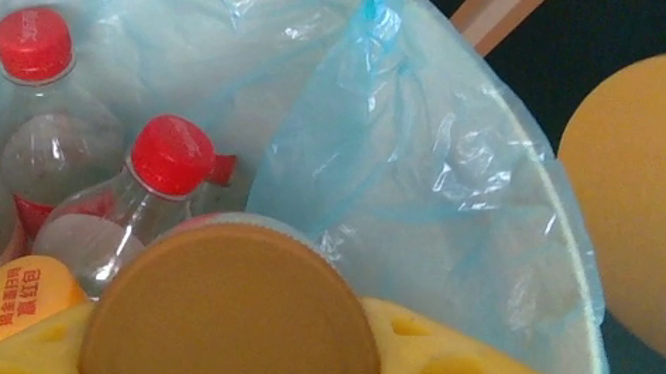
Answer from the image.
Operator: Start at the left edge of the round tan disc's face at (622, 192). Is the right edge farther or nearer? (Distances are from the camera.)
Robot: nearer
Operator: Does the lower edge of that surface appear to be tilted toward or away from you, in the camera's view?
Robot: away from me
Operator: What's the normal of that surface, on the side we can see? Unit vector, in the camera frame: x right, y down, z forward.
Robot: [-0.83, 0.21, -0.52]
